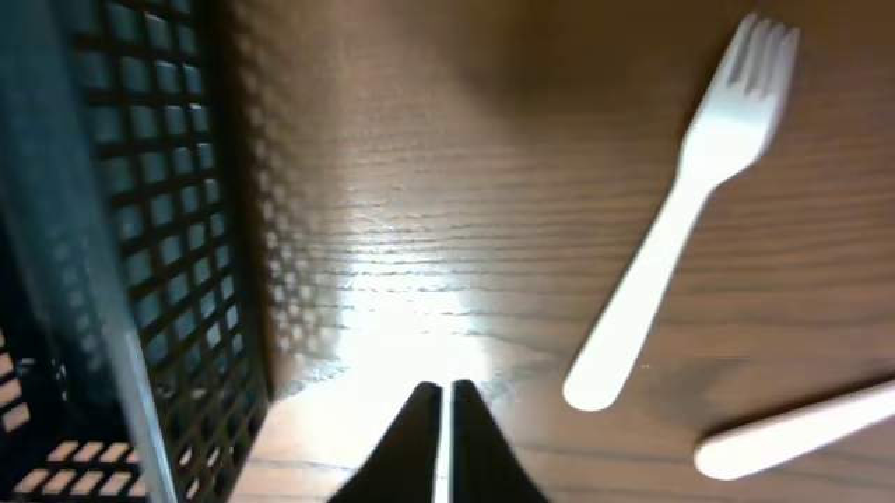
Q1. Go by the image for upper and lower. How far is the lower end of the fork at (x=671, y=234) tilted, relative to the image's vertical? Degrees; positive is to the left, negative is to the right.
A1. 28

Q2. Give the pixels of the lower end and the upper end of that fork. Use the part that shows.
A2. (x=577, y=408) and (x=786, y=21)

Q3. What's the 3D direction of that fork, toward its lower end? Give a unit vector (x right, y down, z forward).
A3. [-0.33, 0.89, 0.32]

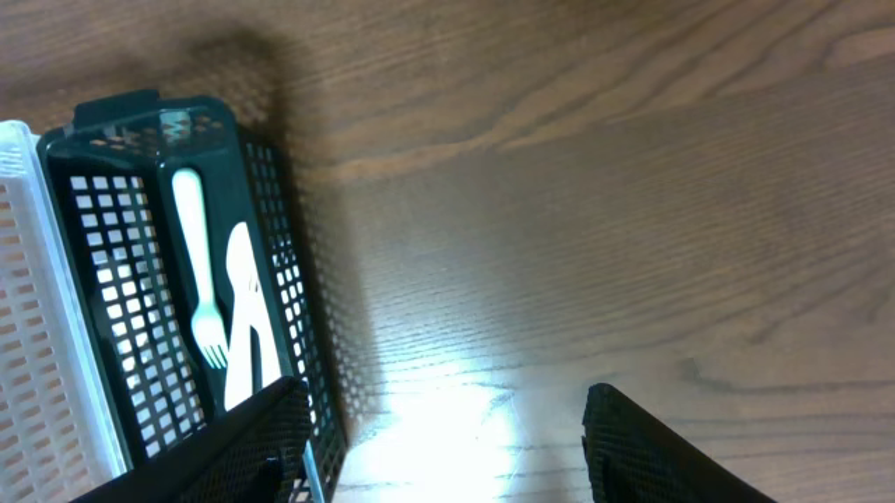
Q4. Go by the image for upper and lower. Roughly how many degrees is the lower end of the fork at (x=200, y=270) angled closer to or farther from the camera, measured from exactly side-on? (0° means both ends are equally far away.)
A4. 5 degrees farther

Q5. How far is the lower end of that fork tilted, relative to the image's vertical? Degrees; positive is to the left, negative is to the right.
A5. -8

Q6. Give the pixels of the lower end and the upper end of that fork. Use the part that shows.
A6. (x=215, y=369) and (x=186, y=169)

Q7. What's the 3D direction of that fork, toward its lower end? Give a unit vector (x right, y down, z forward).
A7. [0.09, 0.99, 0.10]

